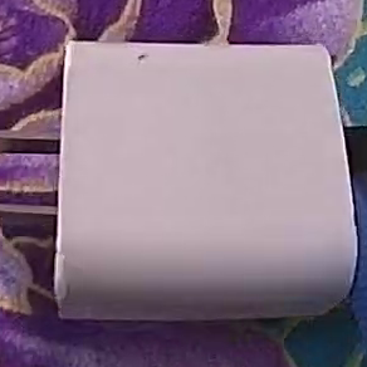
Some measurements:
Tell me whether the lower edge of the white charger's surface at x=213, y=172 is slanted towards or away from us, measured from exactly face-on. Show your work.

Normal (right, down, forward): x=0.10, y=-0.32, z=-0.94
Result: Towards us

